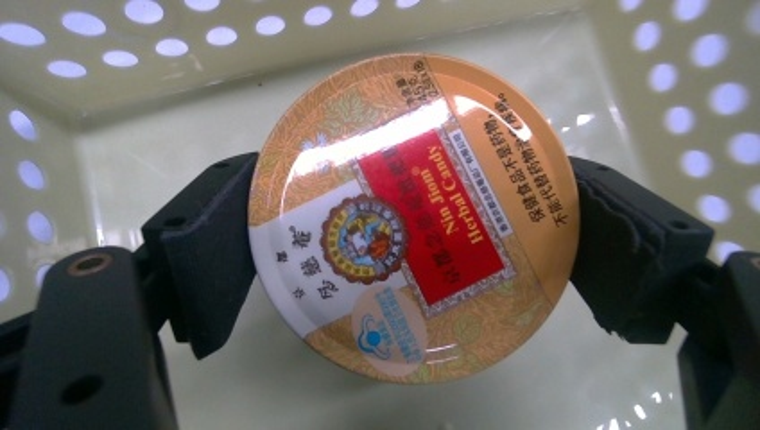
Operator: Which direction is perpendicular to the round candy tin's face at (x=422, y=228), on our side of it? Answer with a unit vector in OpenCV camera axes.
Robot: x=0.06, y=-0.07, z=-1.00
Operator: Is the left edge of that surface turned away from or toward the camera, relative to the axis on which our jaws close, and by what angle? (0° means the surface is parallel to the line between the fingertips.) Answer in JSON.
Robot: {"direction": "toward", "degrees": 3}
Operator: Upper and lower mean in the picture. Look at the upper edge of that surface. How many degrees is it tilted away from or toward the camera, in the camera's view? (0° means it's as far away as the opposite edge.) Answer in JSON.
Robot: {"direction": "away", "degrees": 2}
